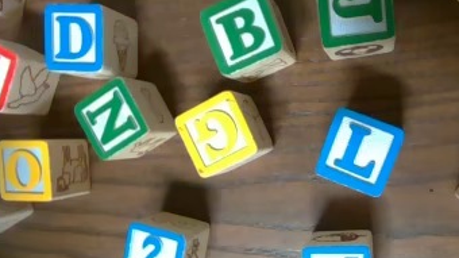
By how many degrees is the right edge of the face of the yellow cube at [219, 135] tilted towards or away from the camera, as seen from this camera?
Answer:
21° towards.
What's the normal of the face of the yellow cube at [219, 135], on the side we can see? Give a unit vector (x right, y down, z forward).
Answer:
[-0.34, 0.00, -0.94]
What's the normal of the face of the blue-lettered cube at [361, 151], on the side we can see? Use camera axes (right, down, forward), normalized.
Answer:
[-0.34, -0.02, -0.94]
